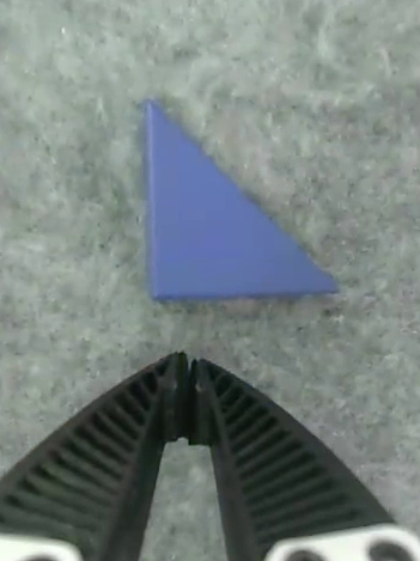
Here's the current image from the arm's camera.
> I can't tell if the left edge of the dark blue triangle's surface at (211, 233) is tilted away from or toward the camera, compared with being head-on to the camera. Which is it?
toward the camera
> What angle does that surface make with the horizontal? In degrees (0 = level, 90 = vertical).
1 deg
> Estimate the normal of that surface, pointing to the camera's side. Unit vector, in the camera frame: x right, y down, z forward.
(0.17, -0.05, -0.98)
